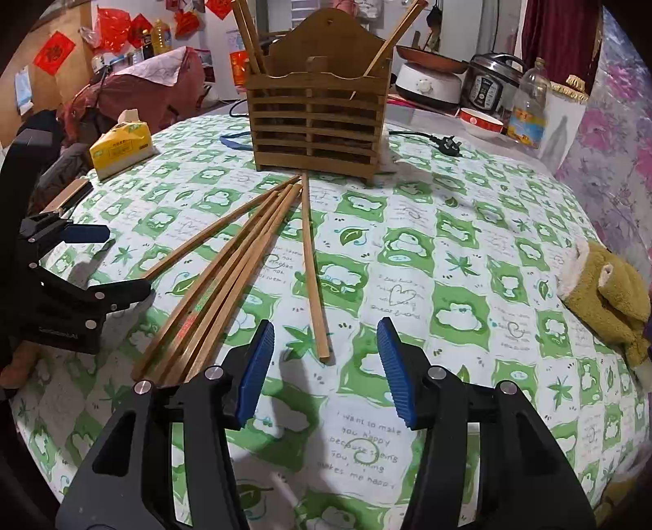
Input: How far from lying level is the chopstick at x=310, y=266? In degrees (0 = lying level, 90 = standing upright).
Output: 0 deg
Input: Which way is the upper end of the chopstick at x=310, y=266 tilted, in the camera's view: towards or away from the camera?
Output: away
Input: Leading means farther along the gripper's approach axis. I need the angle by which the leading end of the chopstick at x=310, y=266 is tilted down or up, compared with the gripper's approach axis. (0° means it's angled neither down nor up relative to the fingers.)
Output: up by 32 deg
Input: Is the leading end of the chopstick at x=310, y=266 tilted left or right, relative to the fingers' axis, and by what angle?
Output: left by 8 deg
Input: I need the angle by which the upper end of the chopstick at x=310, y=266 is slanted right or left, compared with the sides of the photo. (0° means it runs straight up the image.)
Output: left by 6 deg
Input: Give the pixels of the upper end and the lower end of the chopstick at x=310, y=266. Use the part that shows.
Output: x=302, y=171 and x=321, y=360
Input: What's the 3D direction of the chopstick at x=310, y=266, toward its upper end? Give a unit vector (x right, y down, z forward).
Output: [-0.12, -0.74, 0.66]
